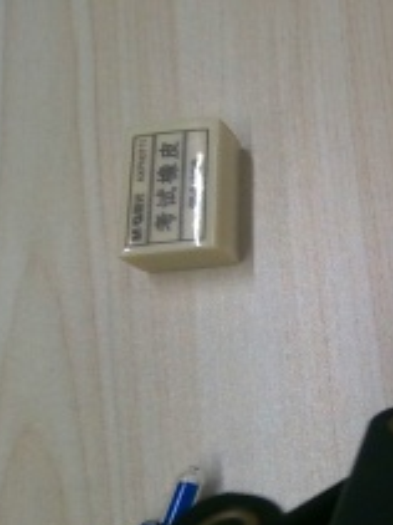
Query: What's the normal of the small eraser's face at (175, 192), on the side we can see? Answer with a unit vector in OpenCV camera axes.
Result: [-0.43, -0.29, -0.86]
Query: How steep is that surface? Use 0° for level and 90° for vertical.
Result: 1°
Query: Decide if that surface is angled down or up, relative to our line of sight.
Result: up
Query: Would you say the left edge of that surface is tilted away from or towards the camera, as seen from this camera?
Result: away from the camera
